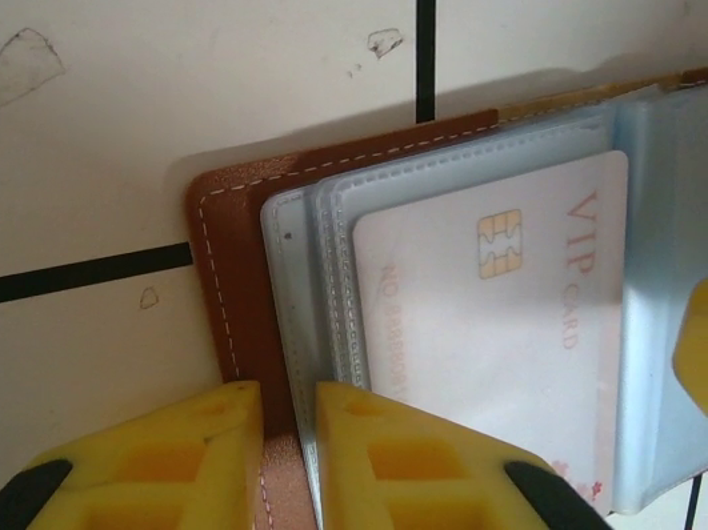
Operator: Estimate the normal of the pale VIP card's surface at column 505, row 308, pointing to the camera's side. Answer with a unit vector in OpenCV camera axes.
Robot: x=0.44, y=0.33, z=-0.83
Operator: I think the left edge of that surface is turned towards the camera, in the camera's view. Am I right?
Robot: Yes.
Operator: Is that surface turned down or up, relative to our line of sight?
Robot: Down.
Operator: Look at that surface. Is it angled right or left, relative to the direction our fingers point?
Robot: Right.
